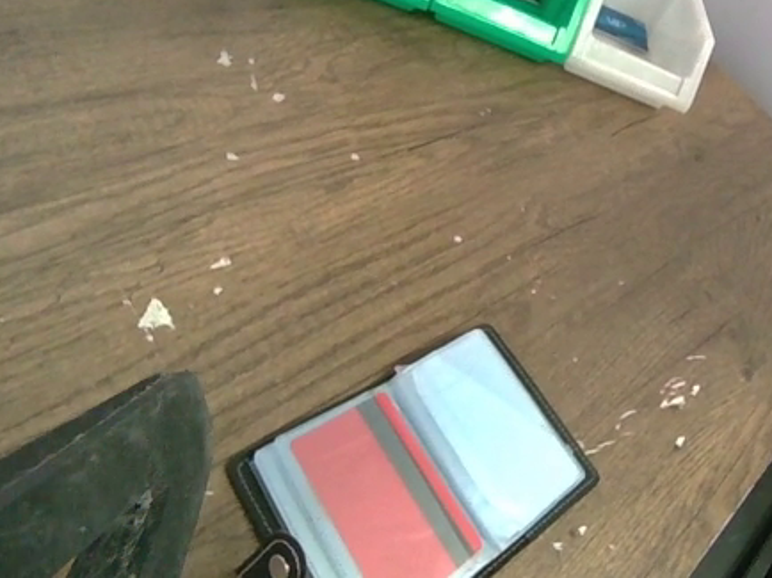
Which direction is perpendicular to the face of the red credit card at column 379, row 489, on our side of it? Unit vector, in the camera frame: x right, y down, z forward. x=0.29, y=-0.52, z=-0.80
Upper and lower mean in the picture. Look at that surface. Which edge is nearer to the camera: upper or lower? the lower edge
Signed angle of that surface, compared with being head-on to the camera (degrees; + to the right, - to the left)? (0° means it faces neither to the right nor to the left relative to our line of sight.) 17
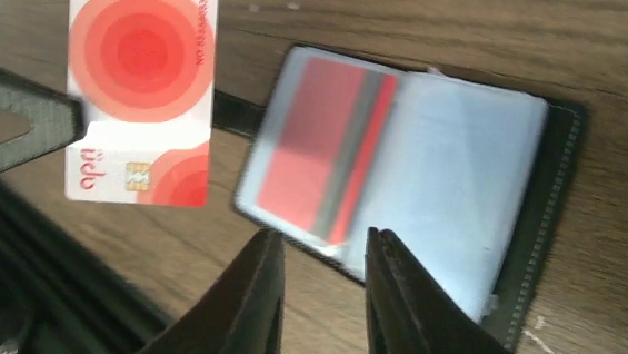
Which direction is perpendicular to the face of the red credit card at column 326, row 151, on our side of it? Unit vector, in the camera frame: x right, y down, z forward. x=-0.52, y=-0.11, z=-0.85
